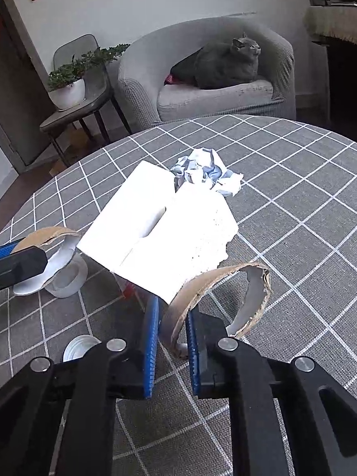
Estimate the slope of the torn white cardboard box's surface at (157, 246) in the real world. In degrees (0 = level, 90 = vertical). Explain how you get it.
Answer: Normal (right, down, forward): x=0.03, y=-0.49, z=-0.87
Up: x=-0.27, y=-0.63, z=-0.72
Result: 21 degrees
